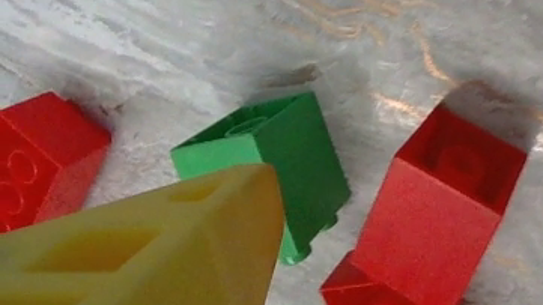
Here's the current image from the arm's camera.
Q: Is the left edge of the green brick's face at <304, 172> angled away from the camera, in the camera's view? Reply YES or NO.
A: NO
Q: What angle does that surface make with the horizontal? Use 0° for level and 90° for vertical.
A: 89°
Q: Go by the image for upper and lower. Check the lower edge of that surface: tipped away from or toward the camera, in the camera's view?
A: toward the camera
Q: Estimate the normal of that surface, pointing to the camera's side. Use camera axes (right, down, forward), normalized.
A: x=0.73, y=-0.12, z=-0.67
